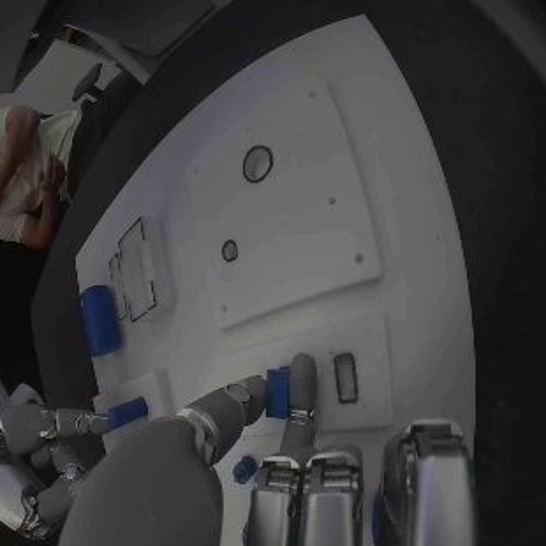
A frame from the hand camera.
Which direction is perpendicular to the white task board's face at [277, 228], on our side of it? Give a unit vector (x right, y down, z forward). x=-0.41, y=-0.14, z=-0.90
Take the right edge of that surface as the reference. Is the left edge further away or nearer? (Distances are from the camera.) further away
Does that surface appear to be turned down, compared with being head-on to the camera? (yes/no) no
